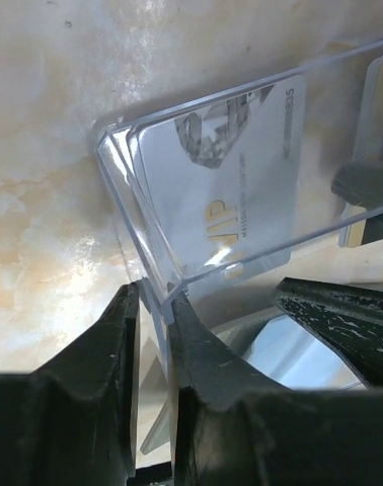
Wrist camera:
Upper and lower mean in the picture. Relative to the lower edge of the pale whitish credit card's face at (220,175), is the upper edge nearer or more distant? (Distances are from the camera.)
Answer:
nearer
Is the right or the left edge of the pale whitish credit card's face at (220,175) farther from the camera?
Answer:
right
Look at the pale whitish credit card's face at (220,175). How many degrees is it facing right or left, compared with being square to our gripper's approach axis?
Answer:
20° right
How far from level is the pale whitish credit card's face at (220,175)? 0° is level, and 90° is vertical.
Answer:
4°
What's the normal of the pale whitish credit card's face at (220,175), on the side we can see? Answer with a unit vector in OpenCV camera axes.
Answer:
[0.40, 0.61, -0.68]
